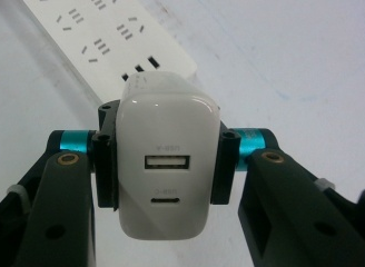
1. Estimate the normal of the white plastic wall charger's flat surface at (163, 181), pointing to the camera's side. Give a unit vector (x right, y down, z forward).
[0.16, 0.34, -0.93]
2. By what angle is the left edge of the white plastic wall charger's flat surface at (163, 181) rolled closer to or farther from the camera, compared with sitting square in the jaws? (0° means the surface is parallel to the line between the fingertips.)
1° farther from the camera.
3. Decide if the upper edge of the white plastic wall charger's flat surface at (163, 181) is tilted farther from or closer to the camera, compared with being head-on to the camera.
Closer to the camera.
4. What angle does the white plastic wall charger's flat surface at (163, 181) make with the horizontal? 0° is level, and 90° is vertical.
35°.
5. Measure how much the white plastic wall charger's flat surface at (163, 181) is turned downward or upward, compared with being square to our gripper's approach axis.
2° downward.
